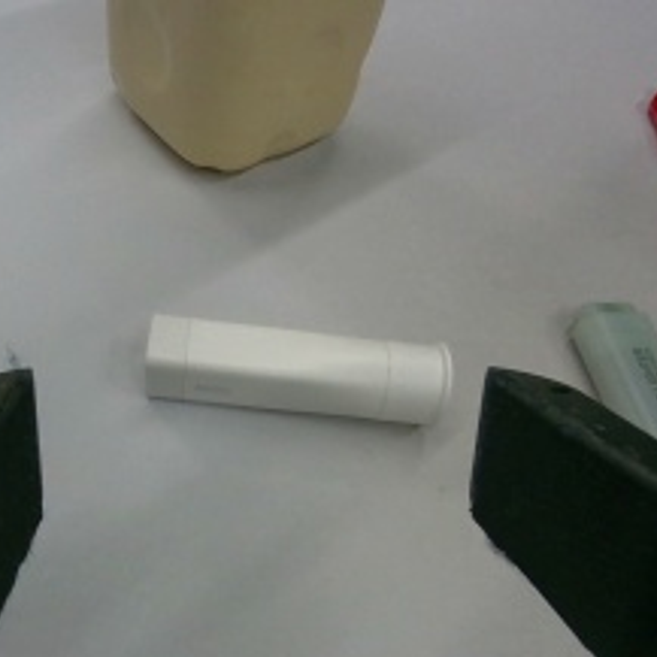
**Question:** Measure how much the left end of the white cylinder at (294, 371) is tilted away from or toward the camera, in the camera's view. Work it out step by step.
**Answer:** Ends: left (147, 358); right (450, 385)
Axis, right to left (right, down, forward): (-0.99, -0.09, -0.14)
Result: 6° toward

